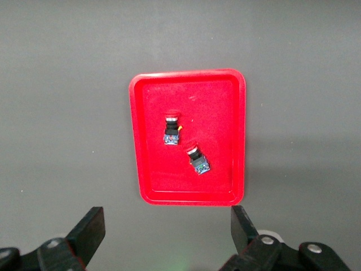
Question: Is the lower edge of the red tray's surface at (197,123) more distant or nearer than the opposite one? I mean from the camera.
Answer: More distant.

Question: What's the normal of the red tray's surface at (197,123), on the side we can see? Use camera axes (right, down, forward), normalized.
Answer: (-0.13, 0.23, -0.96)

